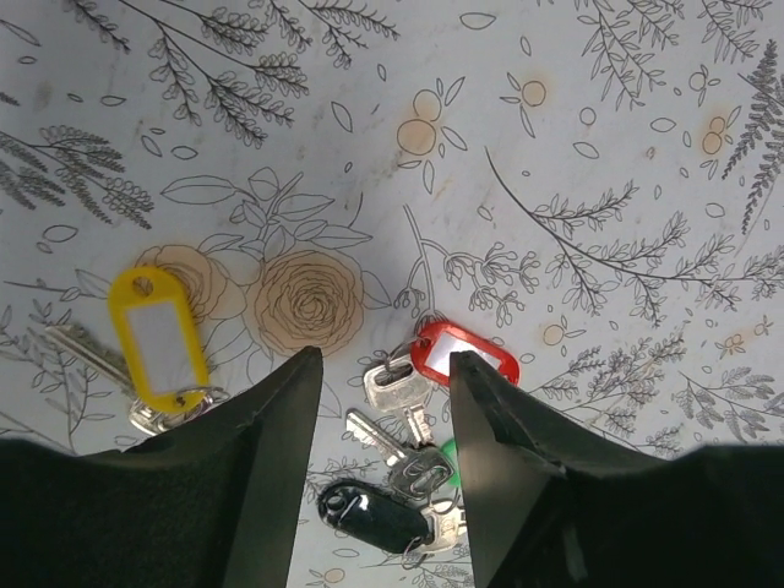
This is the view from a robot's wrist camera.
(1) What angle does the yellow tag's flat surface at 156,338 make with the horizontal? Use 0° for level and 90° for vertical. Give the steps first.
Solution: Normal (right, down, forward): x=0.25, y=0.24, z=-0.94
Up: x=0.24, y=0.30, z=-0.92
Result: 3 degrees.
